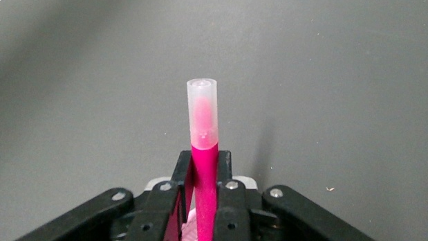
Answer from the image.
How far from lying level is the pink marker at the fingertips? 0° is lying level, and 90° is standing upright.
51 degrees
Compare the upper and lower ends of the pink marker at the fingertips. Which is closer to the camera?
The upper end
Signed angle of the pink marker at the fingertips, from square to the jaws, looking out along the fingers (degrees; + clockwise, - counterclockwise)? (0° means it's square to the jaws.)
0
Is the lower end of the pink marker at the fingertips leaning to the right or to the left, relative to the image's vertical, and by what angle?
2 degrees to the right
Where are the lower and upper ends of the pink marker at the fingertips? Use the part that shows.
(207,240) and (201,79)
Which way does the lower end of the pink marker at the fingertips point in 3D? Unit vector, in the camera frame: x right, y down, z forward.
[0.02, 0.90, 0.43]
